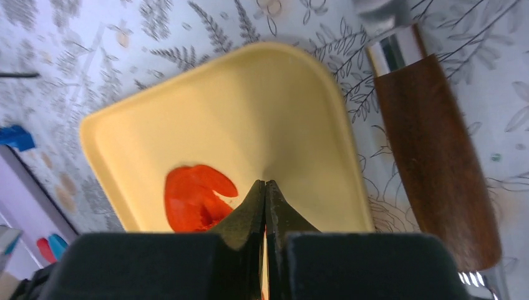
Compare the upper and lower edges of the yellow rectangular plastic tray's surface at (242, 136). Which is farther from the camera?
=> Lower.
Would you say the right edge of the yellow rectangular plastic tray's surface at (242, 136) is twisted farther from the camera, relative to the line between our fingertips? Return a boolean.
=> False
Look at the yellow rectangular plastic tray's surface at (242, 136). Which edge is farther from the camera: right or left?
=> Left.
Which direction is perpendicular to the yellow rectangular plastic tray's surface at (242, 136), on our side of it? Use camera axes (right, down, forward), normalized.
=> [-0.49, 0.38, -0.79]
